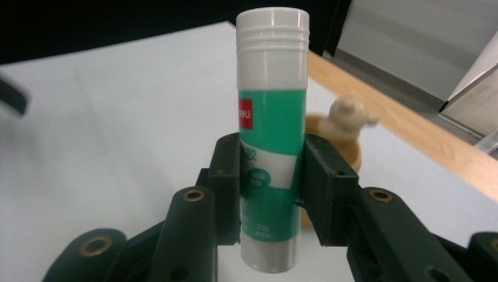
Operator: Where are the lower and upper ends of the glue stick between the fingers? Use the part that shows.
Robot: (267, 272) and (274, 8)
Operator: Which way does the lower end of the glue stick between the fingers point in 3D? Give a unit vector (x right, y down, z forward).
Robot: x=0.00, y=0.97, z=0.24
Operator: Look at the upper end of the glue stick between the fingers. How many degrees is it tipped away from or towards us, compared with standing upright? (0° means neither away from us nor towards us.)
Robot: away by 31 degrees
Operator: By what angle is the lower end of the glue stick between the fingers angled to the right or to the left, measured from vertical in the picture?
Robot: left by 1 degree
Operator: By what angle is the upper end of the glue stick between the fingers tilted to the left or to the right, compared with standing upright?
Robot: left by 9 degrees
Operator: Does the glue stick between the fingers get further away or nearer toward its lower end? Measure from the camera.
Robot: further away
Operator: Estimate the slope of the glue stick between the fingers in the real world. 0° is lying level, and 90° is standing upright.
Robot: 58 degrees
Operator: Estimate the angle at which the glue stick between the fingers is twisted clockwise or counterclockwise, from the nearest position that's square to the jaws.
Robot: 0 degrees
